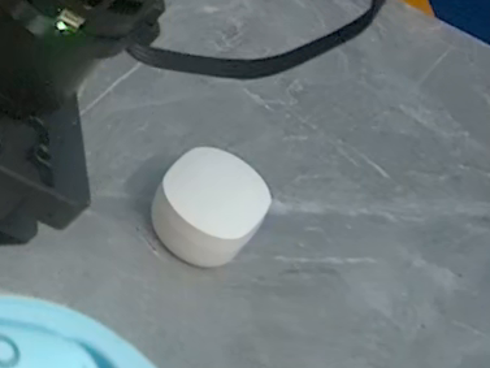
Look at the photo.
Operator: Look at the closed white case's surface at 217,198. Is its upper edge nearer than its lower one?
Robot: No
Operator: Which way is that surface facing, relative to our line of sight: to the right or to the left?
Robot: Right
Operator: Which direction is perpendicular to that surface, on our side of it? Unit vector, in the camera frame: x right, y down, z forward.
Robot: x=0.39, y=-0.65, z=-0.64
